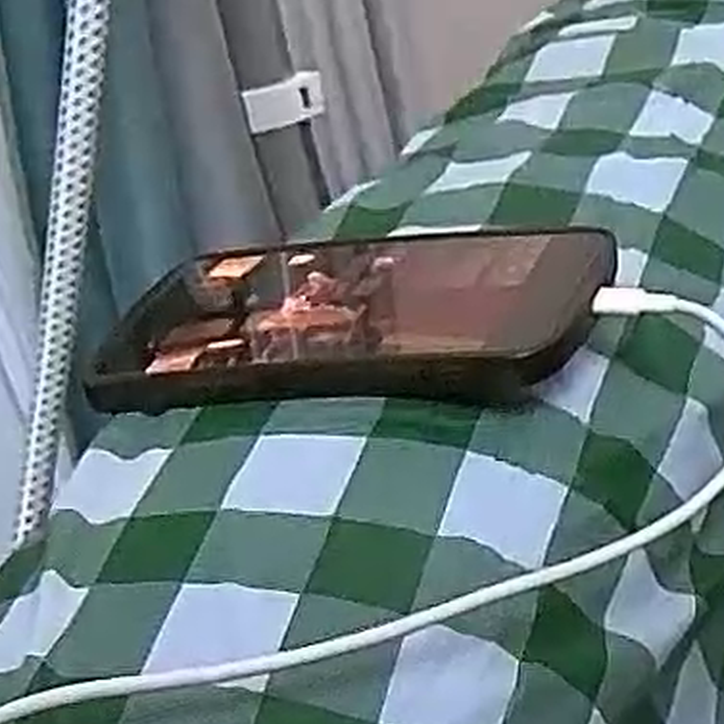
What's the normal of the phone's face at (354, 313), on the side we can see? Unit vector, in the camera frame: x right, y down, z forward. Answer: [-0.23, -0.85, -0.48]
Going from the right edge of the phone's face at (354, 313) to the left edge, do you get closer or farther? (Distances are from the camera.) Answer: farther
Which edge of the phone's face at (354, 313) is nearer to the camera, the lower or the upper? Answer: the lower edge
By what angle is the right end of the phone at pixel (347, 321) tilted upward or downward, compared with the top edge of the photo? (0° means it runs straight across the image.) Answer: upward by 4 deg
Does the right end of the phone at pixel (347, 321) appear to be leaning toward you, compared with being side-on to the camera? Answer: yes
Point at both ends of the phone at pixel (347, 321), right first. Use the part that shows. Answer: (614, 309) and (84, 349)
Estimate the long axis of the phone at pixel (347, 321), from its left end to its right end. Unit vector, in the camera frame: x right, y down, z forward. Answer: [0.92, -0.01, -0.40]
